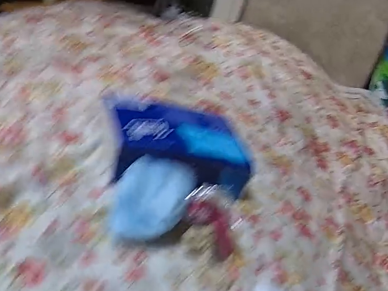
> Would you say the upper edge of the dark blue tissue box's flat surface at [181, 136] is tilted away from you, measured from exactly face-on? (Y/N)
Y
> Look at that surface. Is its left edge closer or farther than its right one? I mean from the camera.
Closer.
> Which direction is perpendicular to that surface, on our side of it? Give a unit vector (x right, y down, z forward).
[0.36, -0.75, -0.55]
